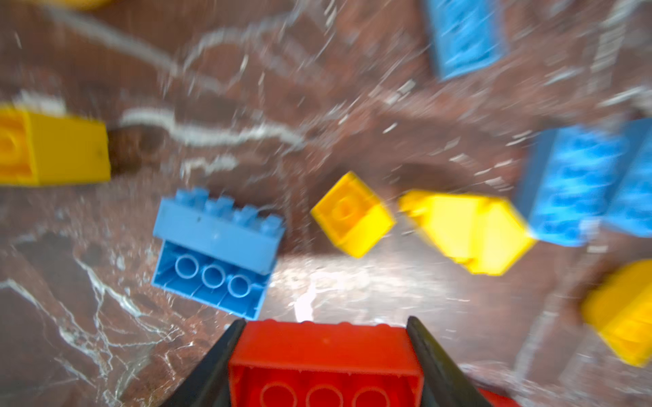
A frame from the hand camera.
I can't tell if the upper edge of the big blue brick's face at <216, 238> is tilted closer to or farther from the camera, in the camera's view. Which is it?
closer
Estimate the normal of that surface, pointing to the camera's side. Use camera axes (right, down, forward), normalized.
[0.05, 0.11, -0.99]
